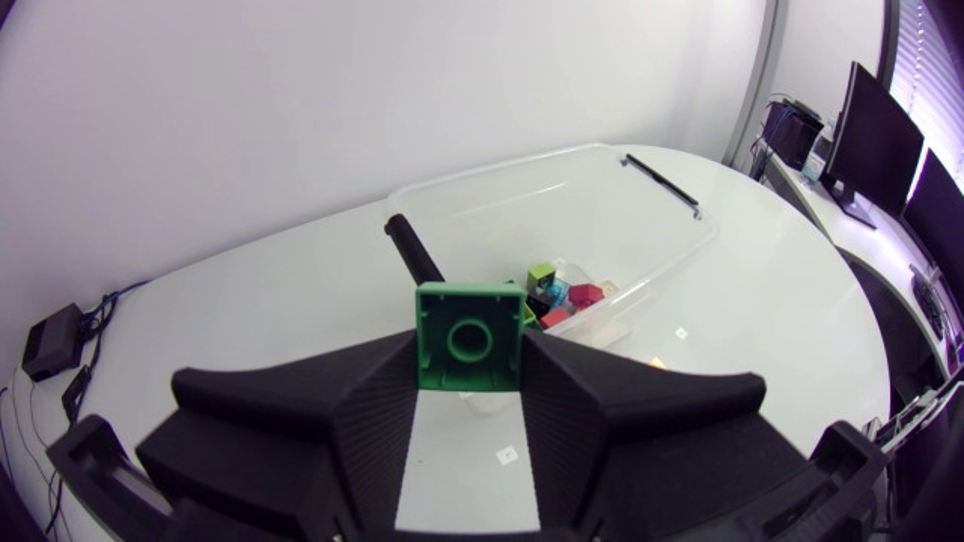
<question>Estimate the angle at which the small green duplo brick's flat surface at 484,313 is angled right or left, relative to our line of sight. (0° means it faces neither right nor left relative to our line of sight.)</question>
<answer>right by 1 degree</answer>
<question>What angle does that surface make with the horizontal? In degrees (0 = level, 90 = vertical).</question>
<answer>48 degrees</answer>
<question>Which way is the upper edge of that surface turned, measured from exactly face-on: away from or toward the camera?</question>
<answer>toward</answer>
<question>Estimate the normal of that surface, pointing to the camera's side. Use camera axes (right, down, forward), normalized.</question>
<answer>(0.02, 0.08, -1.00)</answer>
